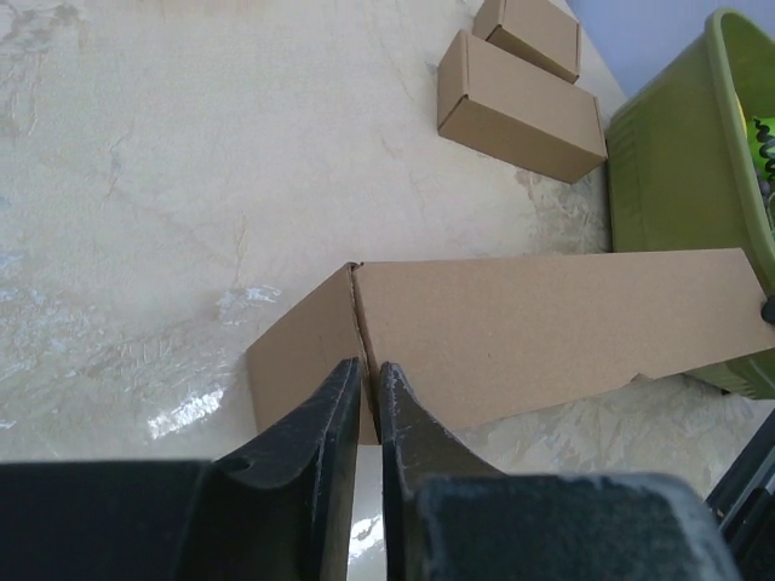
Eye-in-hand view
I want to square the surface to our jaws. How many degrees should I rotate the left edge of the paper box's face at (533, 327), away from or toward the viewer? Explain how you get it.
Normal (right, down, forward): [0.39, -0.37, -0.84]
Line between the fingertips: [1.00, 0.00, 0.00]
Result: turn it 23° away from the viewer

